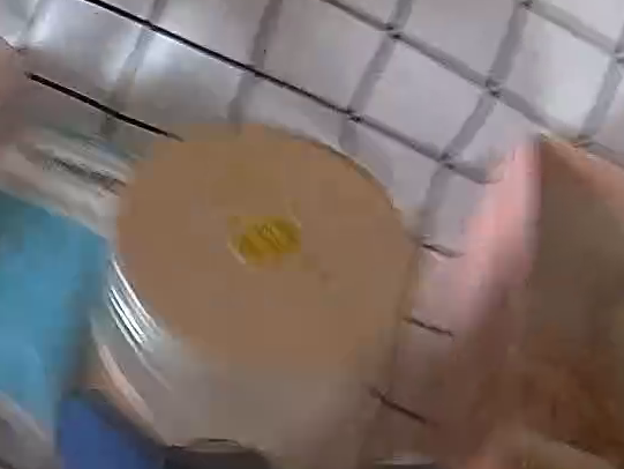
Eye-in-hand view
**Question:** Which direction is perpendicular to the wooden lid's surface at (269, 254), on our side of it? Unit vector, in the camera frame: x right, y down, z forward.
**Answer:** [0.25, -0.60, -0.76]

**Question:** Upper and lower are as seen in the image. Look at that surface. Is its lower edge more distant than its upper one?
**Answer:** no

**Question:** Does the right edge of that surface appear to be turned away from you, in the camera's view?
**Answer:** yes

